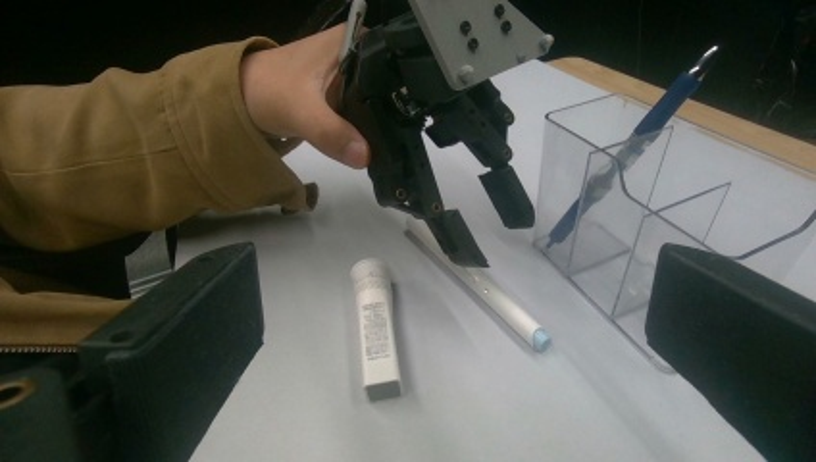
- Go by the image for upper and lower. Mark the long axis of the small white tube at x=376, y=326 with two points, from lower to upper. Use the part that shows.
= x=382, y=399 and x=370, y=258
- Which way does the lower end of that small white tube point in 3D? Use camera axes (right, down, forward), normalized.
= x=0.12, y=0.65, z=-0.75
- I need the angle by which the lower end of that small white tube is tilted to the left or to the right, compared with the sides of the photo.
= right by 5 degrees
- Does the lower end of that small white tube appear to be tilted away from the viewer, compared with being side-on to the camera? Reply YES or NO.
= NO
